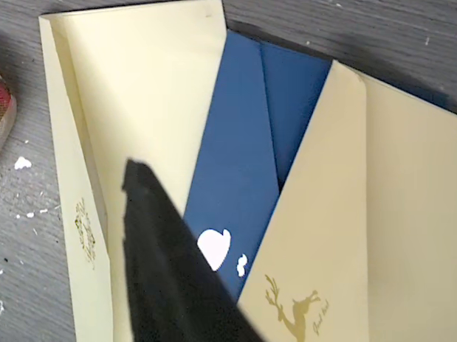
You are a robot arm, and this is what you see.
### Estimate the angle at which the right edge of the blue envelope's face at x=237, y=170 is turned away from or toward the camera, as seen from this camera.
Toward by 1°.

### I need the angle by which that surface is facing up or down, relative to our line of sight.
Down by 20°.

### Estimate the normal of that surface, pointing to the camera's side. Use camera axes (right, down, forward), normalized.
x=-0.02, y=0.34, z=-0.94

